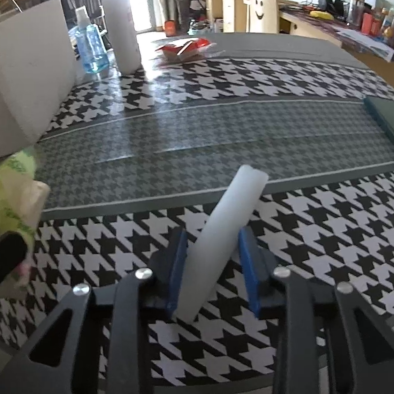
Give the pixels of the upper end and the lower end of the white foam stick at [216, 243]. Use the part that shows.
[252, 167] and [177, 317]
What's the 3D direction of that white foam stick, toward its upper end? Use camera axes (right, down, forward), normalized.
[0.46, -0.80, 0.39]
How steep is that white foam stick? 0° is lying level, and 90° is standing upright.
3 deg.
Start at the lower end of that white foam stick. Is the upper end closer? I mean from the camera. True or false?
False.
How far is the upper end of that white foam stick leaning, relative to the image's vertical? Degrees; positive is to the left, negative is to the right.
-26
